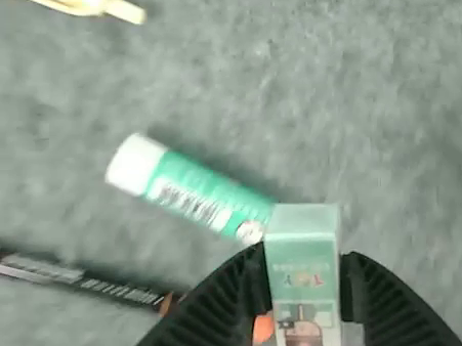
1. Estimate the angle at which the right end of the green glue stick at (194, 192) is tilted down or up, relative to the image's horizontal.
25° down
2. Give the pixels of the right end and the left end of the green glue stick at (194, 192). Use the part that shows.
(266, 226) and (114, 154)
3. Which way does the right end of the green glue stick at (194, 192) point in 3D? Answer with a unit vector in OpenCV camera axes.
[0.89, 0.46, 0.03]
